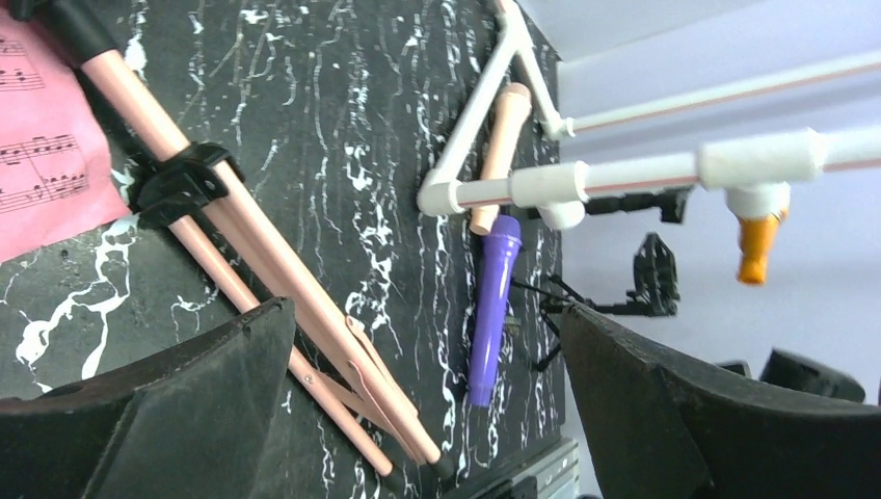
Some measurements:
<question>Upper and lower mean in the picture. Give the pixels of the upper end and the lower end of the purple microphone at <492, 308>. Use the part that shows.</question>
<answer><506, 215> and <476, 405></answer>
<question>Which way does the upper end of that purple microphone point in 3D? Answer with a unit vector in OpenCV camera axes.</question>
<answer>x=0.18, y=-0.96, z=0.23</answer>
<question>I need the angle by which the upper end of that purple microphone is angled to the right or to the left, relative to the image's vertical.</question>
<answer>to the right by 9 degrees</answer>
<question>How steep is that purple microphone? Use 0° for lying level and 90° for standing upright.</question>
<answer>4 degrees</answer>
